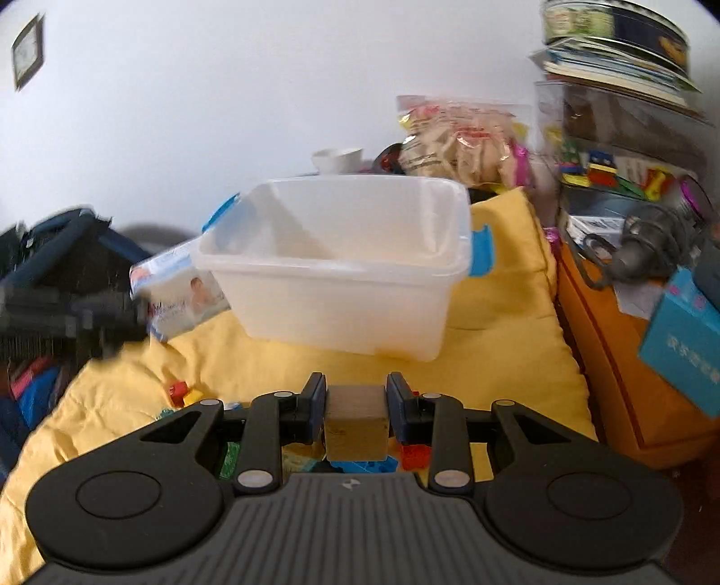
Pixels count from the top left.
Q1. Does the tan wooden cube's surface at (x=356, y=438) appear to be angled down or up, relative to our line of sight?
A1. Down.

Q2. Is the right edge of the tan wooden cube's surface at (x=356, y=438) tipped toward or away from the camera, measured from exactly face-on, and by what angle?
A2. 1° toward.

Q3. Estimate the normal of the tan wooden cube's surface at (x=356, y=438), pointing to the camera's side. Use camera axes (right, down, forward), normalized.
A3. [-0.01, 0.28, -0.96]

